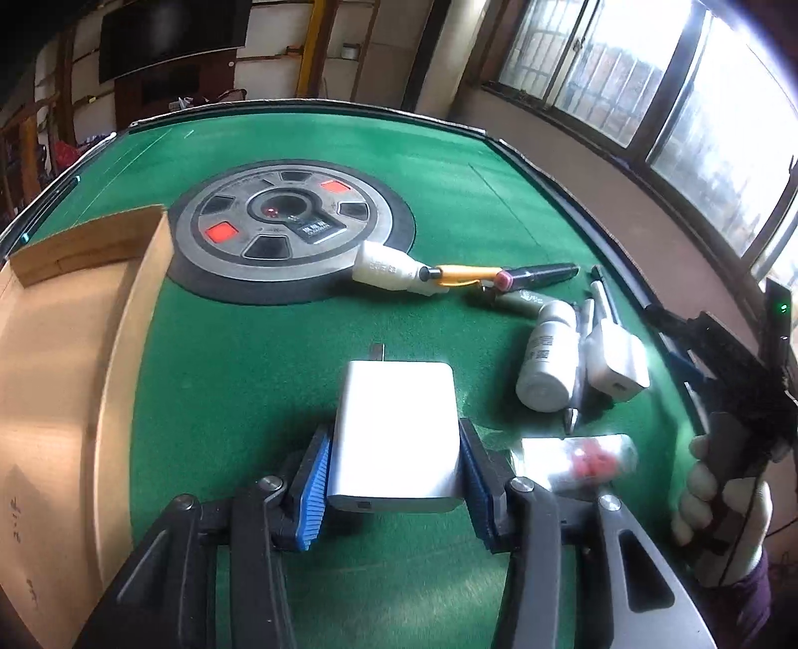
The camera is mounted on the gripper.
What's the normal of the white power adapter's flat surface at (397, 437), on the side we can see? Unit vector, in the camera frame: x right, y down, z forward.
x=0.03, y=-0.73, z=-0.68
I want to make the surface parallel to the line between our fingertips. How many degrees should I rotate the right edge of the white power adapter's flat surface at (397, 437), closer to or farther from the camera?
0°
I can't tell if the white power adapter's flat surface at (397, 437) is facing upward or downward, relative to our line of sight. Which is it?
up
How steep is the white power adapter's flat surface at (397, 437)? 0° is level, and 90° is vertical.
14°
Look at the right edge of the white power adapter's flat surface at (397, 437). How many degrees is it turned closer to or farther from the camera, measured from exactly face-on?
farther by 2°
